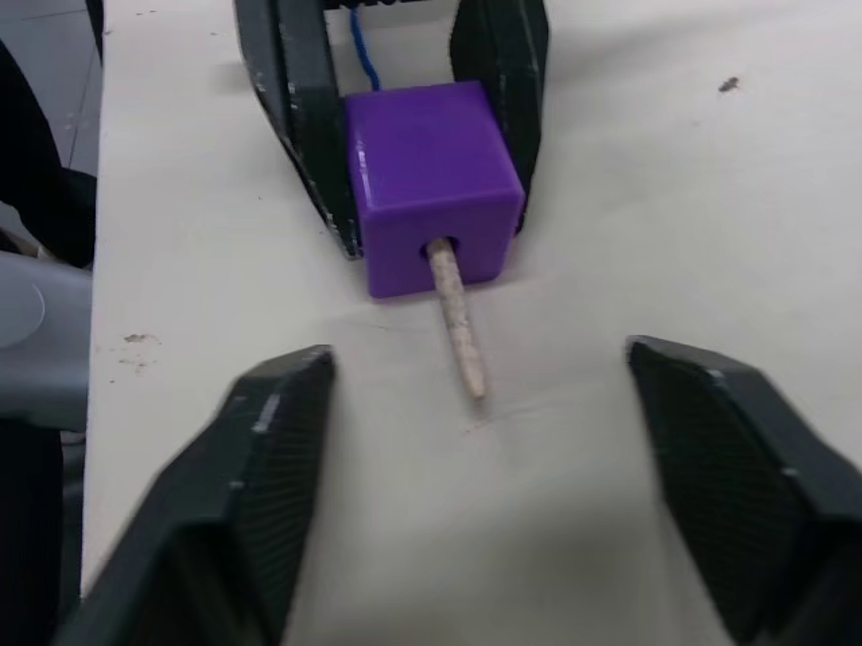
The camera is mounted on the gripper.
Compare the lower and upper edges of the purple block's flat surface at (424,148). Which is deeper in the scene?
upper

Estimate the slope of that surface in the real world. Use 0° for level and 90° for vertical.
4°

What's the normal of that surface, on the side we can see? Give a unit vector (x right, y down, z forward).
[0.01, -0.44, -0.90]

